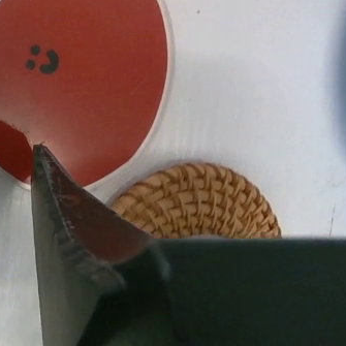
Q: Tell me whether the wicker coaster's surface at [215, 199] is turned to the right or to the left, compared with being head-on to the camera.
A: To the right
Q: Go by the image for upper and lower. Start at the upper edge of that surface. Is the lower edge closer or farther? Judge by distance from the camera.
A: Farther
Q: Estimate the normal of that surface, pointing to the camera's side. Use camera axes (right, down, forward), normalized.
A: [0.62, 0.19, -0.76]
